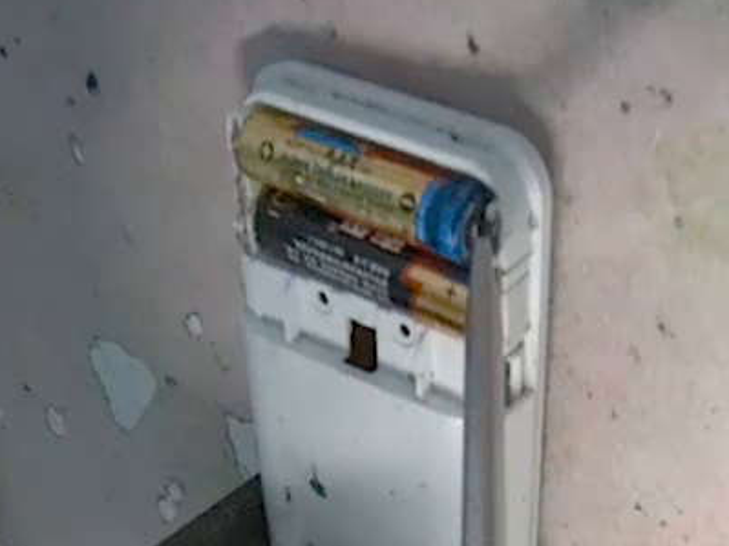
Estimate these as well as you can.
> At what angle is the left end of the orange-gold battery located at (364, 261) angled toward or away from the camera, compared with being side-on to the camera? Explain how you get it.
Ends: left (253, 217); right (473, 304)
Axis, right to left (right, down, forward): [-0.83, -0.29, 0.47]
Result: 29 deg away.
